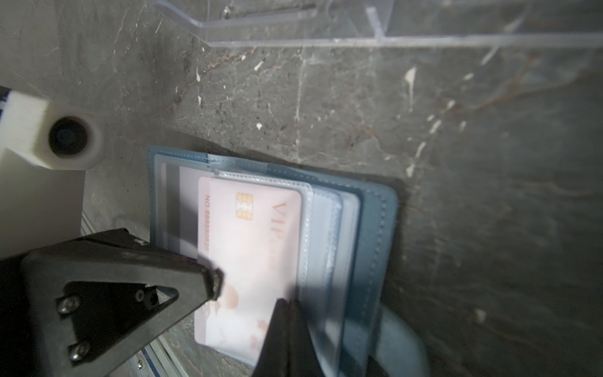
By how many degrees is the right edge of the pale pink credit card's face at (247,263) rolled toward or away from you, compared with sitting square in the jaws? toward by 25°
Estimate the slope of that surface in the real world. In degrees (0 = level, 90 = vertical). 13°
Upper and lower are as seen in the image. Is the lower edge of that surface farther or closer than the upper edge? farther
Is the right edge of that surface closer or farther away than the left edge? closer
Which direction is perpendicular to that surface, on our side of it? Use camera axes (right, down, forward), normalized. [-0.36, 0.13, -0.93]
